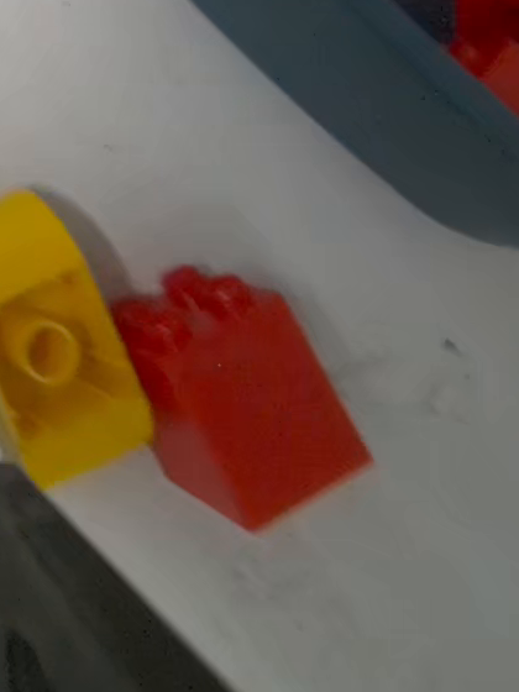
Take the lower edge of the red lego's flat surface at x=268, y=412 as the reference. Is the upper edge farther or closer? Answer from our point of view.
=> Closer
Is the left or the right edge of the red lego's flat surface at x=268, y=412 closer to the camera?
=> Left
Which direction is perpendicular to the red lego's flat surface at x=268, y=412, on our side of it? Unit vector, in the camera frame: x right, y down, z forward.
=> [0.54, 0.14, -0.83]
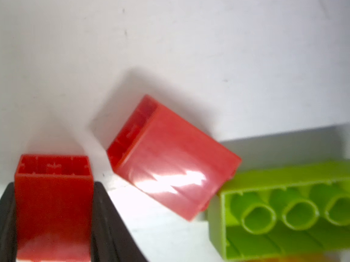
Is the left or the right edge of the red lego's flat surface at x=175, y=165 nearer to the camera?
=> Left
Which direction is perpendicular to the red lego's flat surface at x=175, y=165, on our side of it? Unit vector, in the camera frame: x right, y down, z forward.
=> [0.42, 0.38, -0.82]
